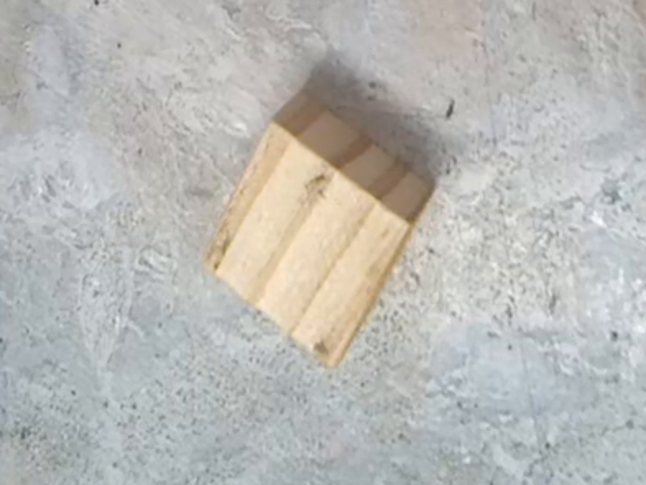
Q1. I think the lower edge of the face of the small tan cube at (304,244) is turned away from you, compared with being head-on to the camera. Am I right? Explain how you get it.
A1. Normal (right, down, forward): [-0.37, 0.43, -0.83]
Result: Yes

